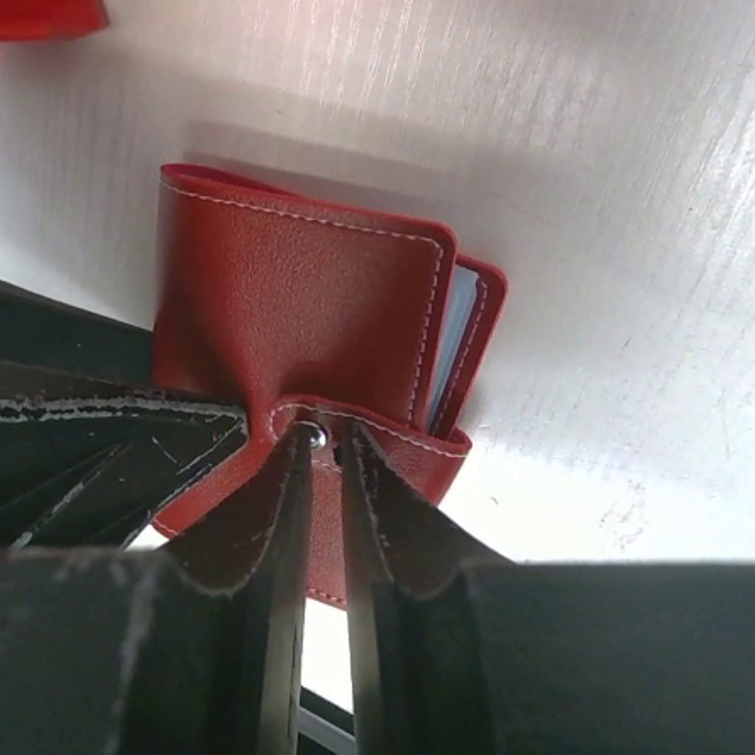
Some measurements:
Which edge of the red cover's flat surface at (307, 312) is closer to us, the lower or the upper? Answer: Upper
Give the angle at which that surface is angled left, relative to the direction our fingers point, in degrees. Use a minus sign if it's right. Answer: 21
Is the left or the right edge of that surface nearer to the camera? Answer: Right
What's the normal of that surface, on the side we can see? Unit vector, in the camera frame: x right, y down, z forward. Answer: (-0.26, 0.42, -0.87)
